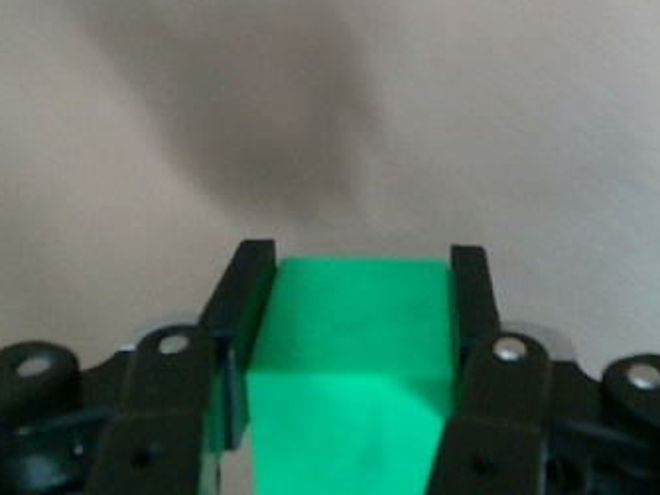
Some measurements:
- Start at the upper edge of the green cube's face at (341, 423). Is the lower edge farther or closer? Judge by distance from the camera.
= Farther
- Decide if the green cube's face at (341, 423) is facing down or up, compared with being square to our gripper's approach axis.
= Down
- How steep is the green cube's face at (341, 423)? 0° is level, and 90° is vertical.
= 3 deg
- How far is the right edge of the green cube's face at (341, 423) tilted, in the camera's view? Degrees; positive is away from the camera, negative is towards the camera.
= -6
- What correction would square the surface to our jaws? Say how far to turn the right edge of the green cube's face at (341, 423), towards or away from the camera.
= 0 deg
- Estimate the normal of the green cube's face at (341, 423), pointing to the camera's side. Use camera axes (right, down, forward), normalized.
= (-0.09, 0.50, -0.86)
